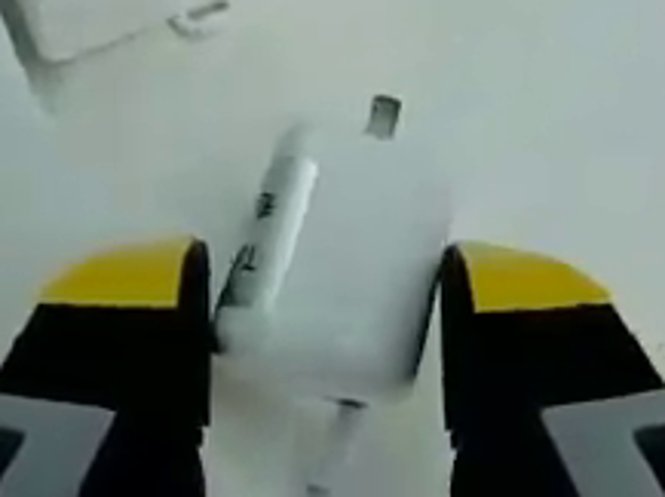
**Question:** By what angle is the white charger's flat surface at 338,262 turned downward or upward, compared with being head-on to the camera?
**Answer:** 18 degrees upward

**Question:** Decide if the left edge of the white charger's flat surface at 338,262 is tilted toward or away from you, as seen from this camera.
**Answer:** toward me

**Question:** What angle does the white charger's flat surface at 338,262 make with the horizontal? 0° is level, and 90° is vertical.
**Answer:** 4 degrees

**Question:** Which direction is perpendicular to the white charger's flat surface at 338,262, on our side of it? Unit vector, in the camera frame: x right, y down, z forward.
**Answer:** [0.19, -0.32, -0.93]

